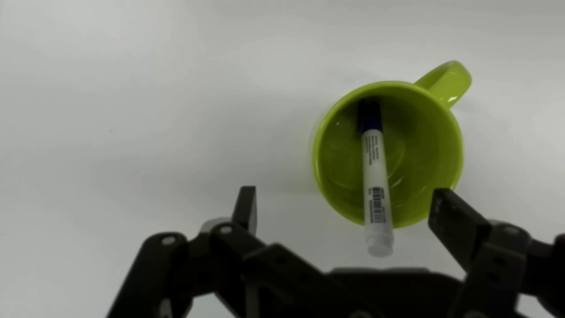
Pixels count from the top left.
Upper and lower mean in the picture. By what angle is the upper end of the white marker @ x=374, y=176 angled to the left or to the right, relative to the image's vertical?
To the left by 5°.
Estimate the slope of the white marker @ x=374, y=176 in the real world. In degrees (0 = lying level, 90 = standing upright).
53°.
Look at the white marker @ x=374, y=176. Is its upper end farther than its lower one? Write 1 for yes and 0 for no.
1
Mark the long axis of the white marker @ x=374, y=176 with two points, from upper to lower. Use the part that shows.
x=368, y=98 and x=381, y=256
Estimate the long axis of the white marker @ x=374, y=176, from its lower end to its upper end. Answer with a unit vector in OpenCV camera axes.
[0.15, -0.67, 0.73]
